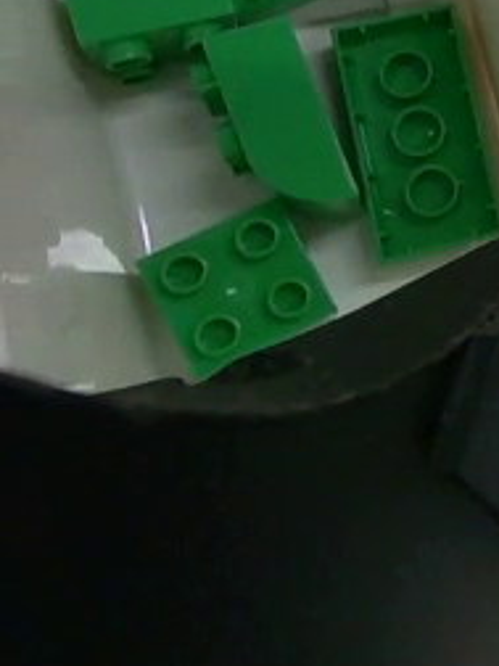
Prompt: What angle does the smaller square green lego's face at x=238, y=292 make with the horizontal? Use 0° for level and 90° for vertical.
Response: 2 degrees

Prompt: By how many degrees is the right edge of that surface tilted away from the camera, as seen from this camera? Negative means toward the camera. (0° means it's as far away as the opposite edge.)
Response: -5

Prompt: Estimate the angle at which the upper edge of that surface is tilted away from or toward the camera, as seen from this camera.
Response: Away by 4 degrees

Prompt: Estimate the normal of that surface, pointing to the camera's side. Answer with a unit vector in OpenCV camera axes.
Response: [-0.07, -0.04, -1.00]

